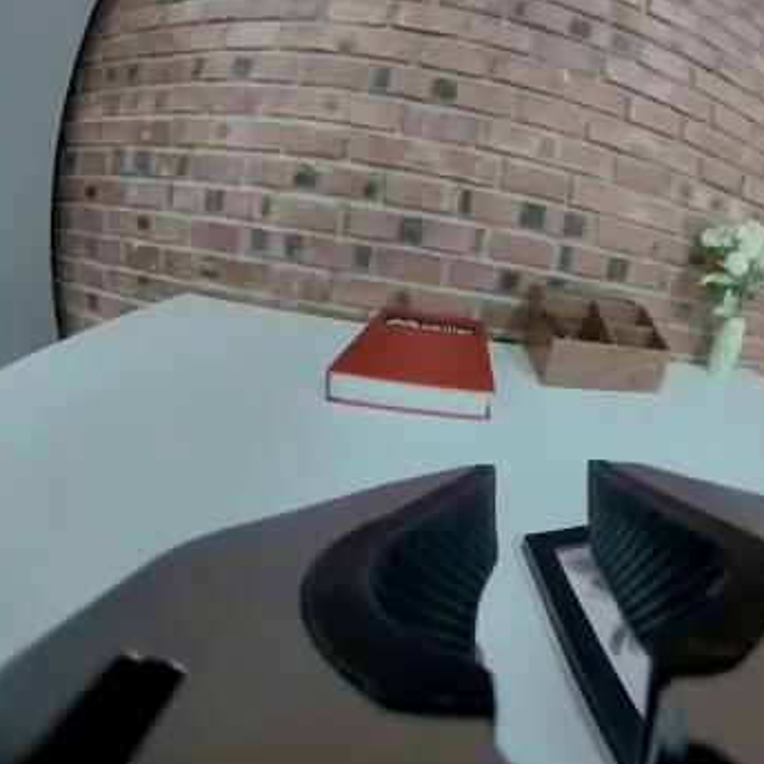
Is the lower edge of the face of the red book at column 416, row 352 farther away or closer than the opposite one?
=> Closer
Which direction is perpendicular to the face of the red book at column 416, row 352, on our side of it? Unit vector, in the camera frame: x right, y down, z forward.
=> [0.05, -0.87, -0.48]
